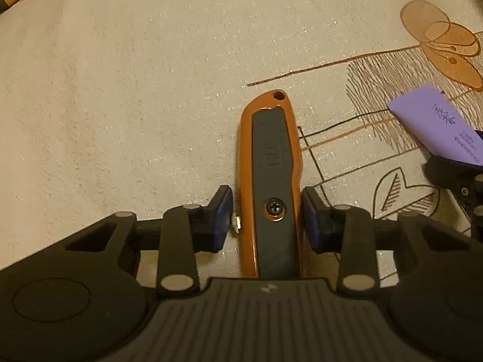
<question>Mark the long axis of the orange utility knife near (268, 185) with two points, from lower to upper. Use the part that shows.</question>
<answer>(269, 279) and (268, 90)</answer>
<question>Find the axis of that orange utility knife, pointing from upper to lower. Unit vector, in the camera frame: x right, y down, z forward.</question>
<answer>x=-0.04, y=0.92, z=-0.38</answer>
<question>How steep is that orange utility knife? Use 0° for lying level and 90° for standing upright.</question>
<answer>4 deg</answer>
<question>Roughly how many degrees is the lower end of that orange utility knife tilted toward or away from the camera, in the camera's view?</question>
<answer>Toward by 24 deg</answer>
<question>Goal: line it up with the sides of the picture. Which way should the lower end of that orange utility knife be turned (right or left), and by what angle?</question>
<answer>0 deg</answer>
